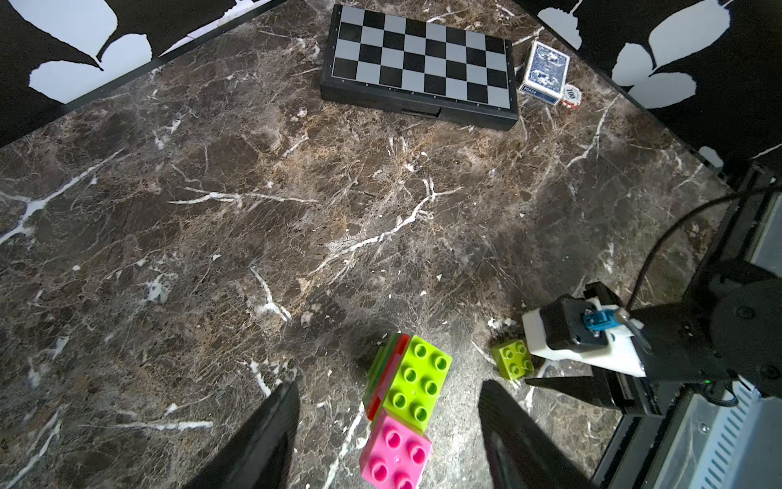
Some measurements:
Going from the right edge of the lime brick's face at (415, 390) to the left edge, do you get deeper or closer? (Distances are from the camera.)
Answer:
closer
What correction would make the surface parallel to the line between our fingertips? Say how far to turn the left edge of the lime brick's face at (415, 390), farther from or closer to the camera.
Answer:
turn it farther from the camera by 8°
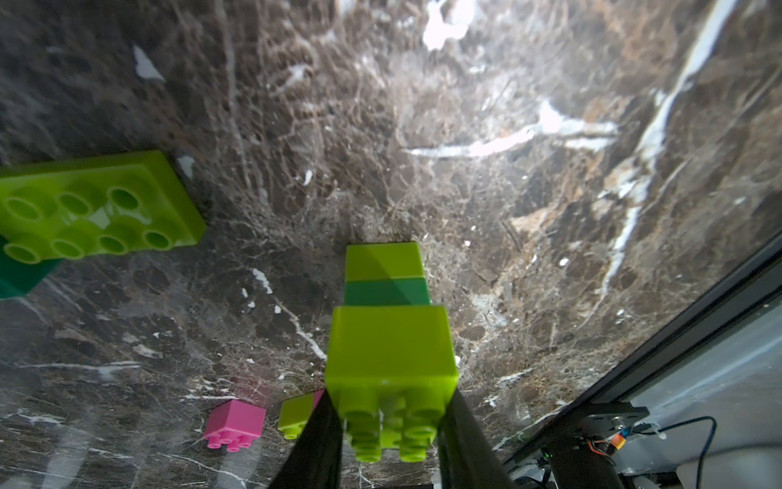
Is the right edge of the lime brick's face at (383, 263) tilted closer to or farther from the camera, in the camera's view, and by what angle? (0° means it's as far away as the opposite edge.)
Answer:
closer to the camera by 2°
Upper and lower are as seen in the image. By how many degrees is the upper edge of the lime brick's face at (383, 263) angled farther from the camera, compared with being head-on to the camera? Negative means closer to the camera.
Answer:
43
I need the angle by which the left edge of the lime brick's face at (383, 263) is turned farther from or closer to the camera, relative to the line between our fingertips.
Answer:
farther from the camera by 1°
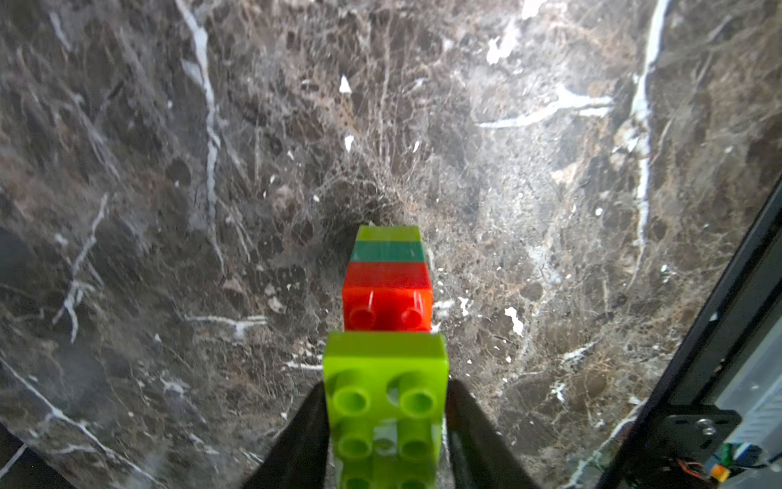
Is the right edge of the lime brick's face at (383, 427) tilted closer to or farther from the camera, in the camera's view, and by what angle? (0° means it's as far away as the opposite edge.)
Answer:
closer to the camera by 3°
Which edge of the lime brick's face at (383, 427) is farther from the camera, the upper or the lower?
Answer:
the lower edge
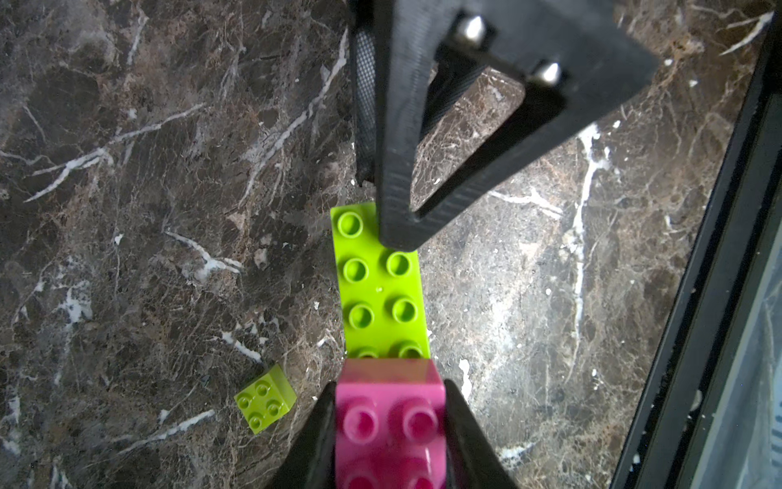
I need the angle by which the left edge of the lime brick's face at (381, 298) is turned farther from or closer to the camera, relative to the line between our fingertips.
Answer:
farther from the camera by 1°
